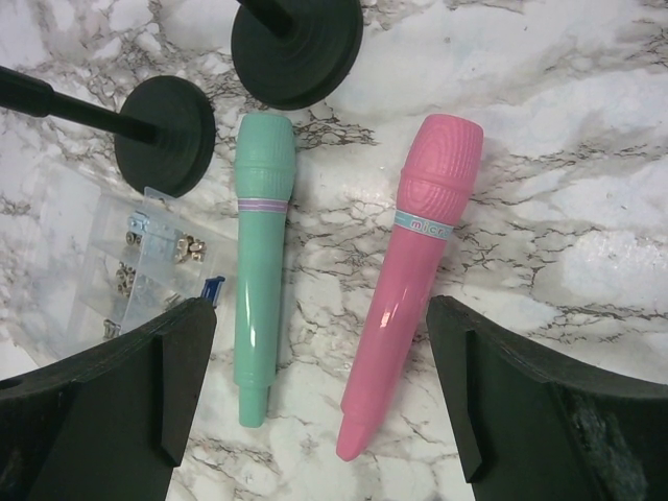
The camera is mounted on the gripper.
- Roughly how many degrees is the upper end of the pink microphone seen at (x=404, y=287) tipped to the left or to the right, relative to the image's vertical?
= 18° to the right
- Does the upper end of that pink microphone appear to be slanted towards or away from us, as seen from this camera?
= Towards us
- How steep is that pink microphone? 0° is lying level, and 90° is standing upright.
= 4°
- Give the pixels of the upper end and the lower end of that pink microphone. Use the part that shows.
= (x=458, y=118) and (x=347, y=461)
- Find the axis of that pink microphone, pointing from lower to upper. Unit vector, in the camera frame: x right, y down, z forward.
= [0.26, -0.94, -0.20]
